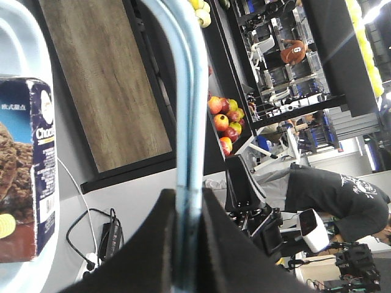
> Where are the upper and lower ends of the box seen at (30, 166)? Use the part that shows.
(29, 78) and (30, 260)
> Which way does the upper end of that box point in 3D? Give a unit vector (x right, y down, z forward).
x=0.04, y=-0.99, z=-0.12
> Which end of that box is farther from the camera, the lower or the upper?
lower
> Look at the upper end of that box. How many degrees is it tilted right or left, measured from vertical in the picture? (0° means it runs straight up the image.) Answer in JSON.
{"direction": "none", "degrees": 0}
